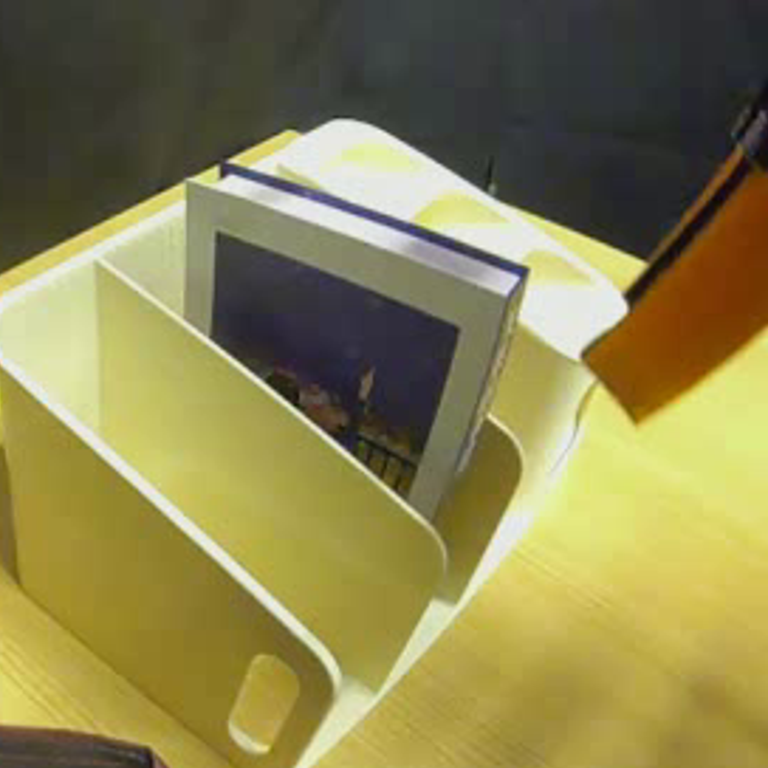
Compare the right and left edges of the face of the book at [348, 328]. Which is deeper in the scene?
The left edge.
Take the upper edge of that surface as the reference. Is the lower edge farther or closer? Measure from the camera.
Farther.
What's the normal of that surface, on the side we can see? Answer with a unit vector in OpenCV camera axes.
[-0.46, 0.54, -0.71]
